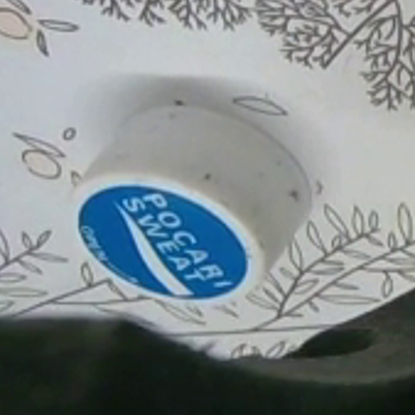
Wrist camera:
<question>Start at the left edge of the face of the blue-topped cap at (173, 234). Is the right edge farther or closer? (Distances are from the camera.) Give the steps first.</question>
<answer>Normal (right, down, forward): x=-0.42, y=0.67, z=-0.61
Result: closer</answer>
